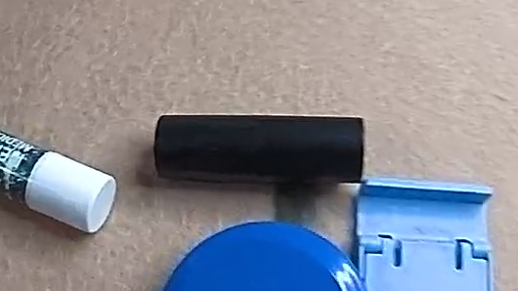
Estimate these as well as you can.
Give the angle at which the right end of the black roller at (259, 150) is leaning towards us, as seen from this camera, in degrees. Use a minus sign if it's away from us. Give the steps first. Ends: right (364, 153); left (154, 147)
Axis, left to right (right, down, forward): [1.00, 0.03, -0.03]
Result: 2
